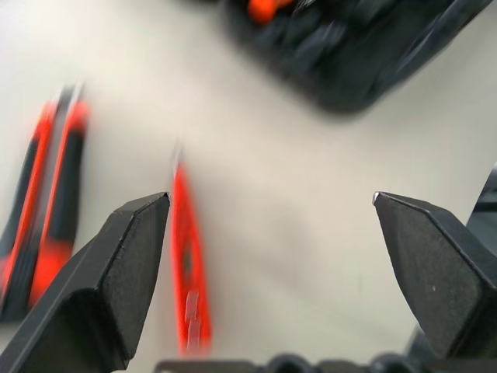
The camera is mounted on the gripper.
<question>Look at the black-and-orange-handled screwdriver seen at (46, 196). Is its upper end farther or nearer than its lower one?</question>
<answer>Farther</answer>
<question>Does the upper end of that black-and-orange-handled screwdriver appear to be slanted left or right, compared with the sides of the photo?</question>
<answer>Right</answer>
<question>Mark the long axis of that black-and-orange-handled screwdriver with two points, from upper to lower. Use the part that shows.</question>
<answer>(70, 82) and (20, 319)</answer>
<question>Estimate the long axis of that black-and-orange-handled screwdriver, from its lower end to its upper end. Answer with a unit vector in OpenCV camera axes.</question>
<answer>x=-0.02, y=-0.94, z=0.33</answer>
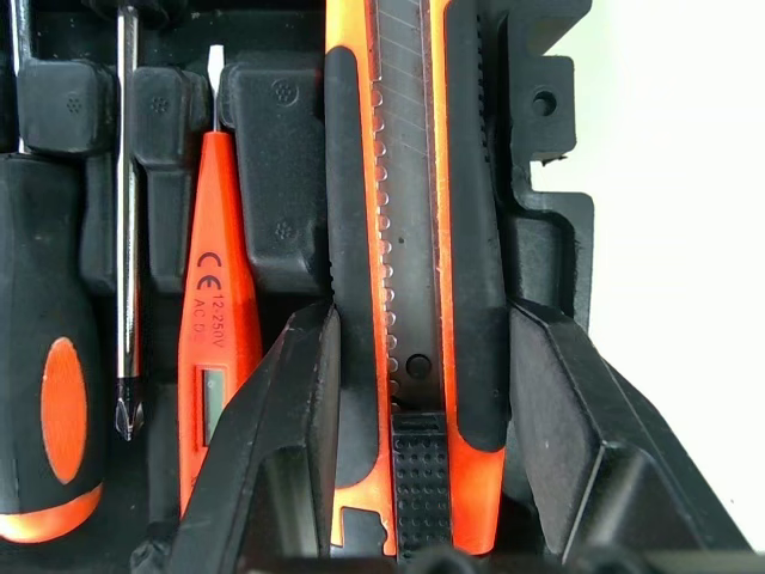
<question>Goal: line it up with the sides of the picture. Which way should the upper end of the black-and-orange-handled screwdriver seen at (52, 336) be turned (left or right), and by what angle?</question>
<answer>Turn it 4 deg right</answer>
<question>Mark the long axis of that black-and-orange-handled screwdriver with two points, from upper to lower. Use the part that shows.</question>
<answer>(40, 143) and (65, 534)</answer>
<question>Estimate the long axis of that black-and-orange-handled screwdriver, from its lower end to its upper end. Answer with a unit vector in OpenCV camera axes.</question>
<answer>x=-0.08, y=-1.00, z=0.02</answer>
